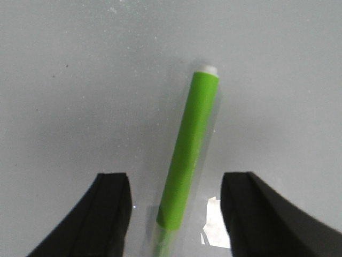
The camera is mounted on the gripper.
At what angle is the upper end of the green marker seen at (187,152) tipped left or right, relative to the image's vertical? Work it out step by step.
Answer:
Ends: upper (209,65); lower (163,246)
Result: 14 deg right
